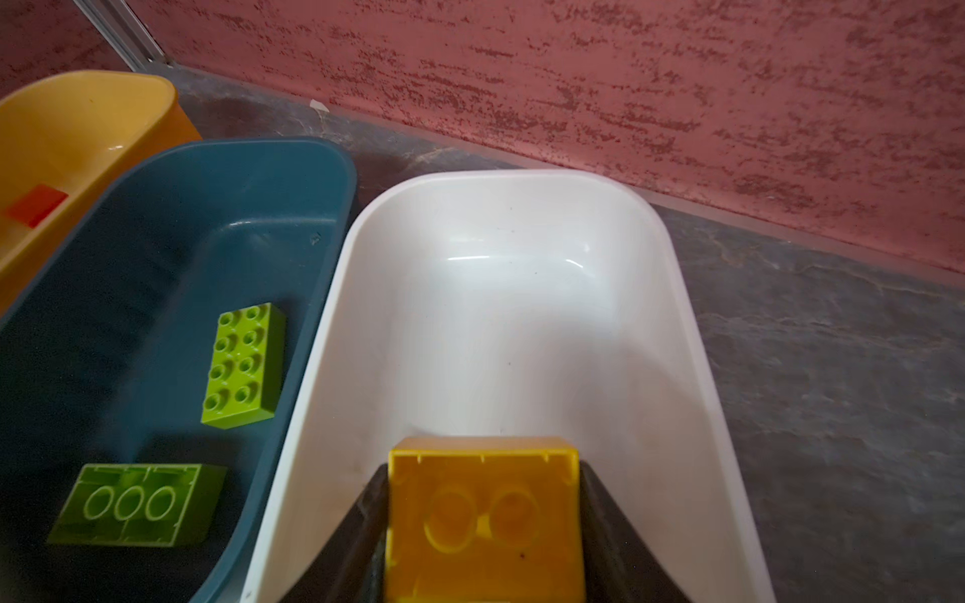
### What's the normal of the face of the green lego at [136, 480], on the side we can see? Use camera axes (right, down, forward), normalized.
(-0.08, -0.48, -0.87)

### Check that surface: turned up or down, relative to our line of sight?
Up.

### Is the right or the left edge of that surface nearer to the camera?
The right edge.

